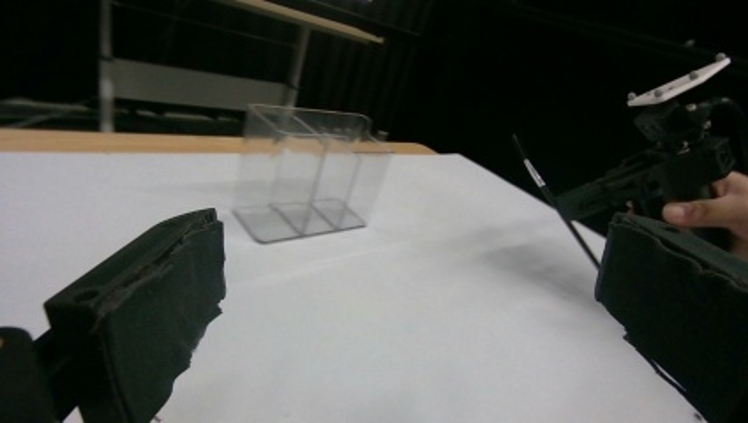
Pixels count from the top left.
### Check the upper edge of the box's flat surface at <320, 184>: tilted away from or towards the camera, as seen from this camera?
towards the camera

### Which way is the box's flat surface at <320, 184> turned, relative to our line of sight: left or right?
right

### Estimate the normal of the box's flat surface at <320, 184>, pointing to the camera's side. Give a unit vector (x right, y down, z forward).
x=0.60, y=0.54, z=-0.59

